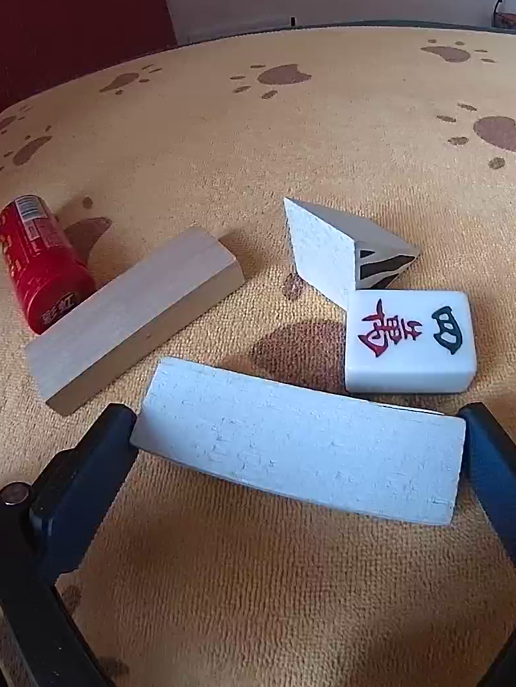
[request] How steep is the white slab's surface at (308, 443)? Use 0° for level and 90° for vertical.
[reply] 8°
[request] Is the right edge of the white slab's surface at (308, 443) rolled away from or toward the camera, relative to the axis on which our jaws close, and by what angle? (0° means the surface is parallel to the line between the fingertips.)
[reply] toward by 7°
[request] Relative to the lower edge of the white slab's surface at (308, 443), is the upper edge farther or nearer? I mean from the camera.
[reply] farther
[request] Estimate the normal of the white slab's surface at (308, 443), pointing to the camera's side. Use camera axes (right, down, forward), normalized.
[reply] (-0.20, -0.38, -0.90)
